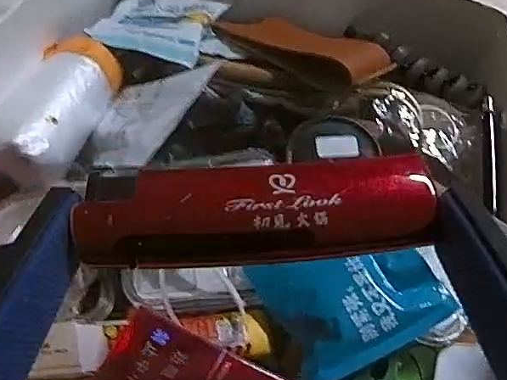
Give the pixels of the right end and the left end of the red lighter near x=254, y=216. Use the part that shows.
x=436, y=193 and x=71, y=224
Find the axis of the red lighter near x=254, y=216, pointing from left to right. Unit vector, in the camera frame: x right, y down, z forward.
x=0.99, y=-0.08, z=0.06
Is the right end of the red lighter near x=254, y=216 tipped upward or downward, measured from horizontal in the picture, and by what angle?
upward by 5°
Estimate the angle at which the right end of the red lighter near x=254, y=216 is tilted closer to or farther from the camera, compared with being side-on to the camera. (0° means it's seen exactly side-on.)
farther from the camera by 3°
